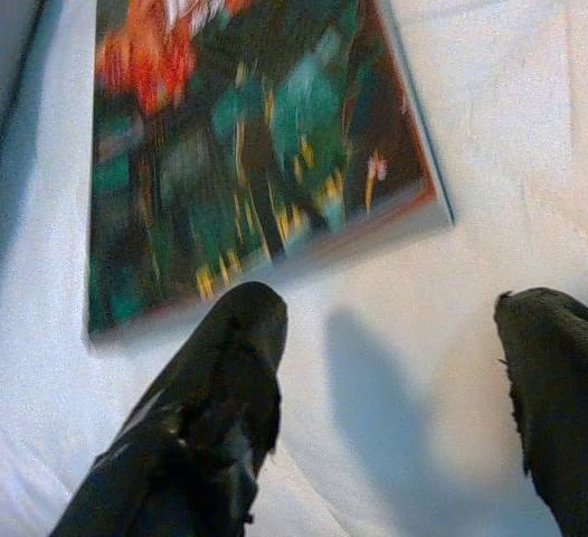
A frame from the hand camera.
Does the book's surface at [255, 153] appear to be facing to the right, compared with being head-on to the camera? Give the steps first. Normal (right, down, forward): [-0.64, -0.15, -0.75]
Result: No.
